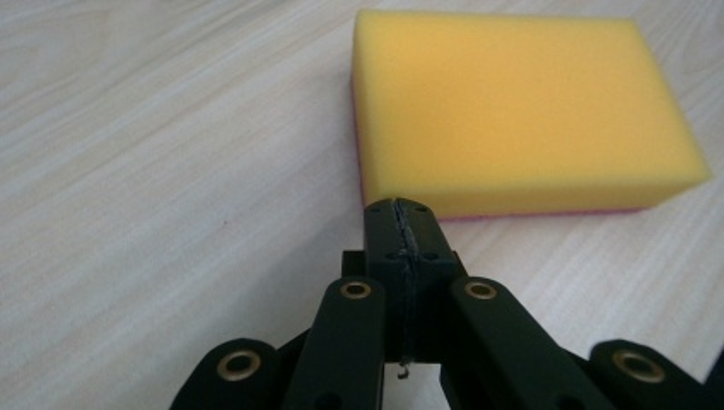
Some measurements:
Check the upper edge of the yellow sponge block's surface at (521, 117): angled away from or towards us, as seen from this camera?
away
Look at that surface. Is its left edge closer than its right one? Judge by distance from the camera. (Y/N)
Y
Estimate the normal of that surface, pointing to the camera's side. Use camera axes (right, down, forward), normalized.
[0.08, -0.35, -0.93]
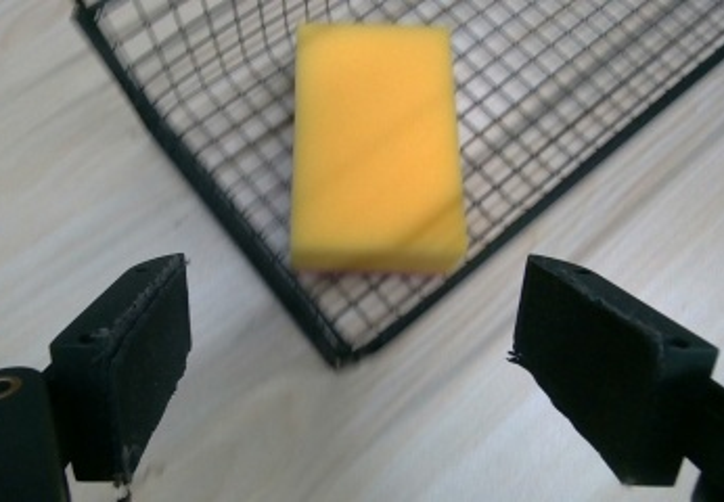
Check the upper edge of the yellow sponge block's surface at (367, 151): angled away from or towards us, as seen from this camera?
away
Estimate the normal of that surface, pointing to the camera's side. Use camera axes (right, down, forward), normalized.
[0.12, -0.27, -0.96]
